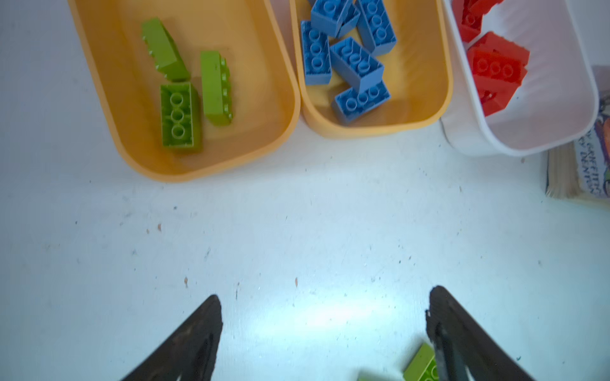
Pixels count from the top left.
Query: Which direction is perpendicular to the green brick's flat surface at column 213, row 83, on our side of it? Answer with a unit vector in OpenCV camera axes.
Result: x=0.12, y=-0.07, z=-0.99
